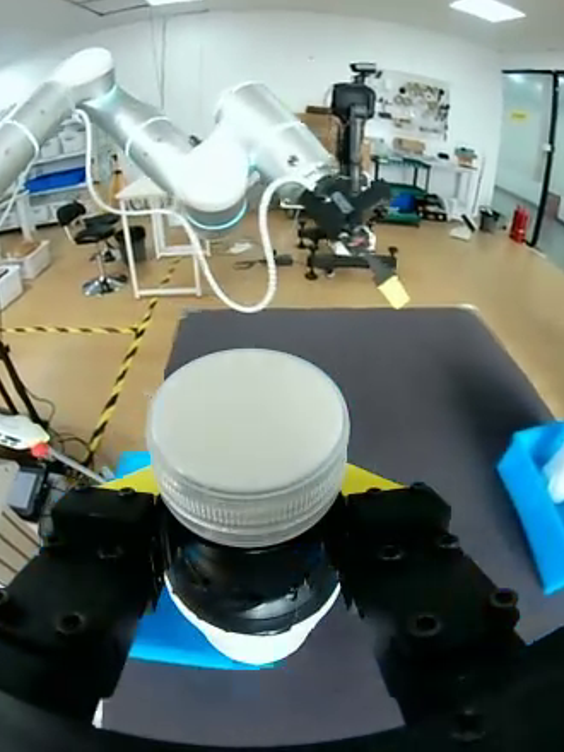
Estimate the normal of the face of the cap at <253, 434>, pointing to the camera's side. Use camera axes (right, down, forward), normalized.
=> [0.04, -0.68, -0.73]
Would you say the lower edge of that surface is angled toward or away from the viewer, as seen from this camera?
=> toward
